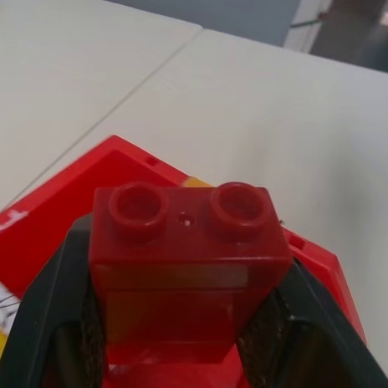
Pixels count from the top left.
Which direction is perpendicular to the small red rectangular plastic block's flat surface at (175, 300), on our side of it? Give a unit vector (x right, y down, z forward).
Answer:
[0.16, 0.63, -0.76]
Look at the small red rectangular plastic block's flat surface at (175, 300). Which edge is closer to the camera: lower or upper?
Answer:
Upper
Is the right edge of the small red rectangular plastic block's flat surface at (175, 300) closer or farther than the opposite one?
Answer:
Farther
